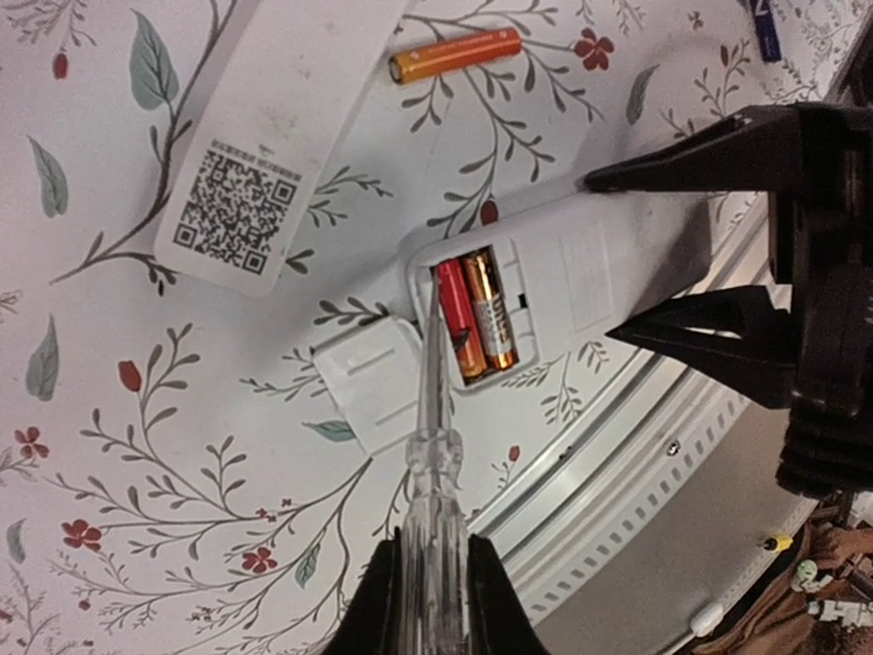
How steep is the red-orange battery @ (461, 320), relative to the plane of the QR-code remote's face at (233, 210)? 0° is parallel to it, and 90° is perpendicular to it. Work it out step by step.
Ends: upper (445, 261); lower (476, 379)
Axis, lower to upper (right, down, forward): x=-0.25, y=-0.88, z=-0.41
Other normal: x=0.35, y=0.34, z=-0.87
Result: 2°
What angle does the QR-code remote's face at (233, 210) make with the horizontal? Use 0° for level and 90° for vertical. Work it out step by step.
Normal (right, down, forward): x=0.35, y=0.34, z=-0.87
Up: x=0.35, y=0.33, z=-0.88
Result: 1°
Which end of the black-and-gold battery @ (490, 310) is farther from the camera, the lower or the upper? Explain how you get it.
Ends: upper (476, 250); lower (503, 370)
Axis, lower to upper (right, down, forward): x=-0.24, y=-0.89, z=-0.38
Result: Lower
